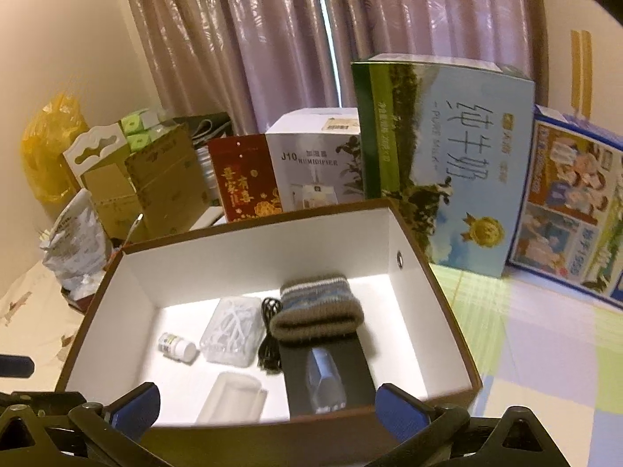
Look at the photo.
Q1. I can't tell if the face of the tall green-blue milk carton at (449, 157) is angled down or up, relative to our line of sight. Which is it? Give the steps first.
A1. Normal (right, down, forward): (-0.39, 0.58, -0.72)
Result: down

